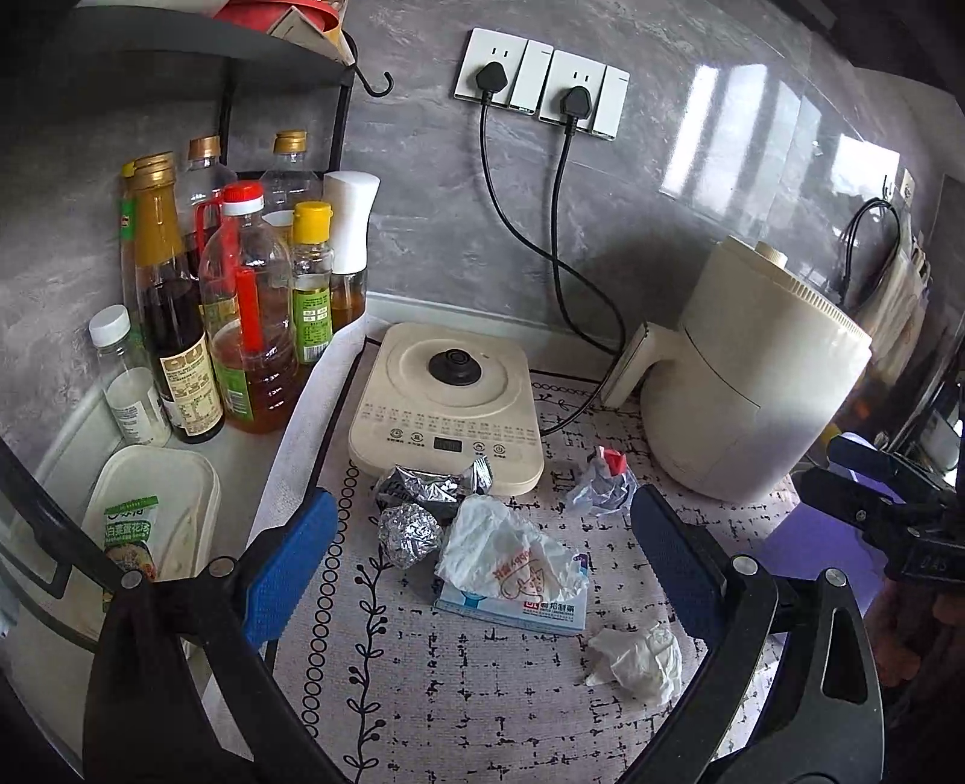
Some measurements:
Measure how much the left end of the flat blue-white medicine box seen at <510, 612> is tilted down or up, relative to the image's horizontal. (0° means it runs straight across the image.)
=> up by 10°
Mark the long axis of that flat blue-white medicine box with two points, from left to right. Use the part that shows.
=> <435, 597> and <585, 622>
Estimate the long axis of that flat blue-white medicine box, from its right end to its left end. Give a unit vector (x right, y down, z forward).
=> [-0.97, -0.25, -0.01]
